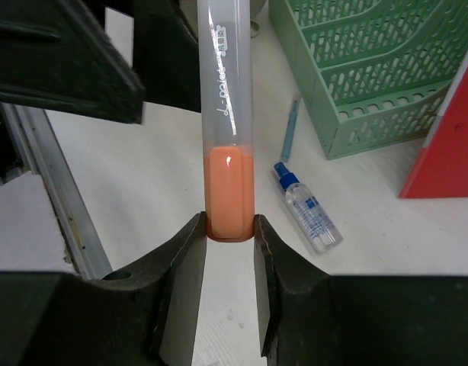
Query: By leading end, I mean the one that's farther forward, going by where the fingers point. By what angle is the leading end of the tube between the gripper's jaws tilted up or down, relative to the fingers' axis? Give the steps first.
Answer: Ends: upper (223,0); lower (233,242)
Axis, lower to upper (right, down, forward): (-0.04, -1.00, -0.03)
Fingers: (0.03, -0.77, 0.64)
Result: up by 42°
